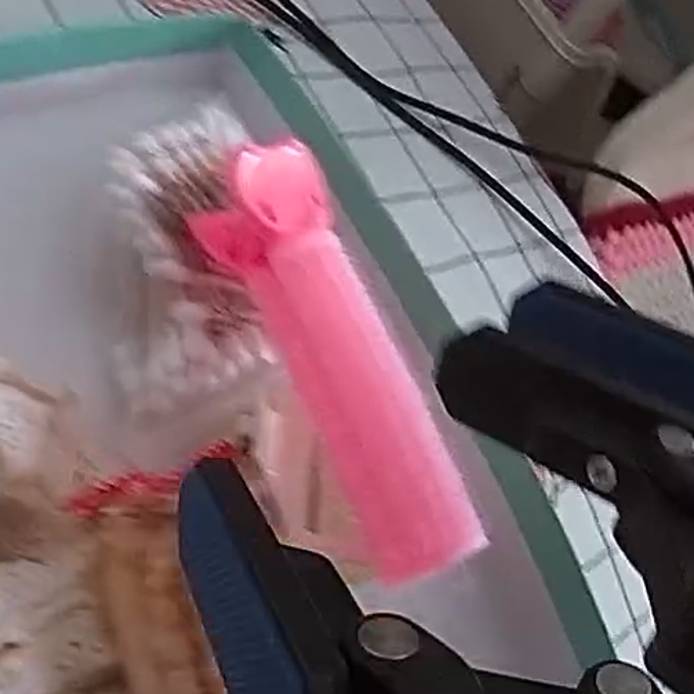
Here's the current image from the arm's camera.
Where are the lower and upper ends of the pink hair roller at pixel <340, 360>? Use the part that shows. <436, 572> and <229, 154>
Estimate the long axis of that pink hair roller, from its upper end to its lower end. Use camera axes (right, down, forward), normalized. x=0.46, y=0.87, z=-0.17
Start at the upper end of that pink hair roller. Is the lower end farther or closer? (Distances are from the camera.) Closer
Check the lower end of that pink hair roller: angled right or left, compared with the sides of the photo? Right
